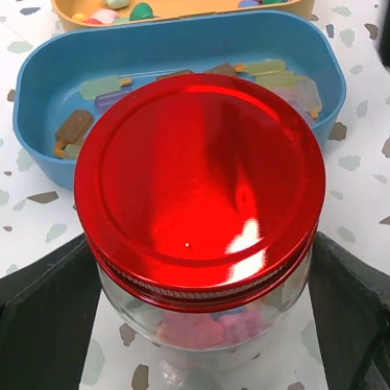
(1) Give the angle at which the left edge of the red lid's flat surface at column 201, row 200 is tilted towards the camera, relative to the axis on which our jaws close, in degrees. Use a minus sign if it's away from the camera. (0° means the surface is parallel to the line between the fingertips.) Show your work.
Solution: Normal (right, down, forward): x=-0.05, y=-0.44, z=-0.90
Line between the fingertips: x=1.00, y=0.01, z=-0.06
Result: 0
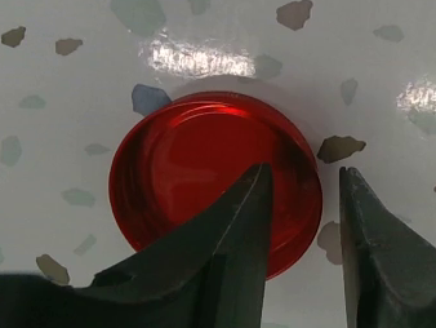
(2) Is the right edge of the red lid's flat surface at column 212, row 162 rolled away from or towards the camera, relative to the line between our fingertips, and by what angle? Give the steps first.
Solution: Normal (right, down, forward): x=-0.26, y=0.43, z=-0.86
Line between the fingertips: x=0.98, y=0.02, z=-0.20
Result: towards by 4°
